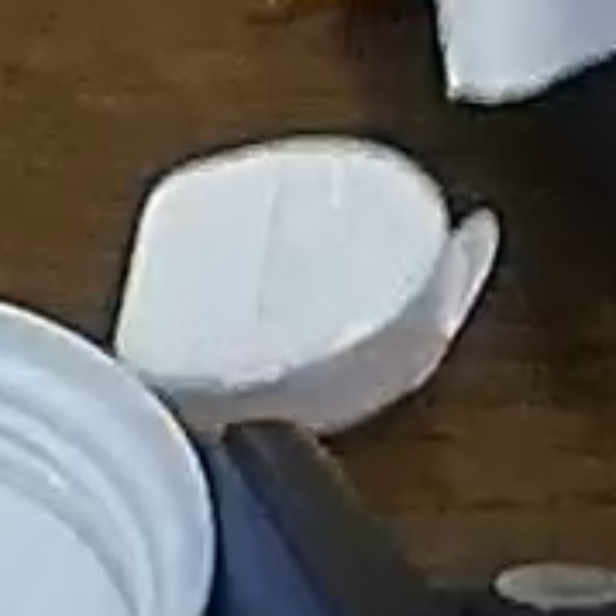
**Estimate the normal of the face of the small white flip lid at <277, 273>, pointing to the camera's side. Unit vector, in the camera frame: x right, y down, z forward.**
(-0.25, -0.68, -0.69)

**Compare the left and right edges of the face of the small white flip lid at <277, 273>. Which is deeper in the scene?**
left

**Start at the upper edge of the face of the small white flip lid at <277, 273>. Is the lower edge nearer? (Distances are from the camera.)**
yes

